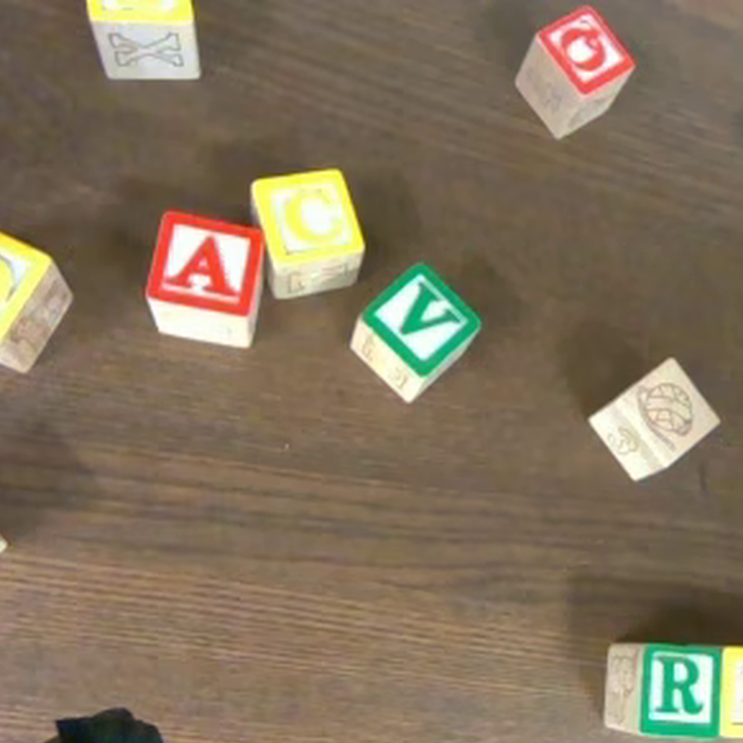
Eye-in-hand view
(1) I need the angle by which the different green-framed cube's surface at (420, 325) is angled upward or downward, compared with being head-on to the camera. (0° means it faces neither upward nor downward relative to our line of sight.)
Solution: 20 degrees up
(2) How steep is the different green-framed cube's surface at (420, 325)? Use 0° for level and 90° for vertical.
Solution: 1 degree
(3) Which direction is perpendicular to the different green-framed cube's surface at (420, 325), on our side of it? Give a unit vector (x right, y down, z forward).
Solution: x=0.09, y=-0.29, z=-0.95
